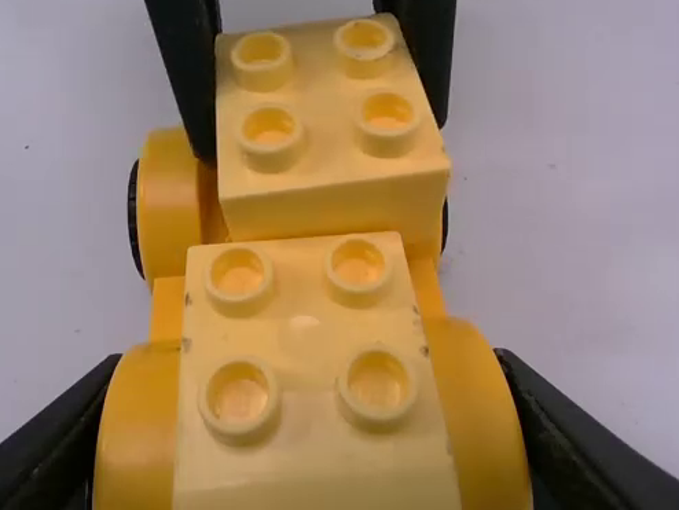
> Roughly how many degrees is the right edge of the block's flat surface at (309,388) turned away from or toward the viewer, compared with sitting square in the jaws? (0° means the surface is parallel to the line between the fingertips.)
Toward by 1°
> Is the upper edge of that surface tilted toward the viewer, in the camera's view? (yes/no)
No
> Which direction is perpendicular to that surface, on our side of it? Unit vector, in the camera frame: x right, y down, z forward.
(0.03, -0.50, -0.86)
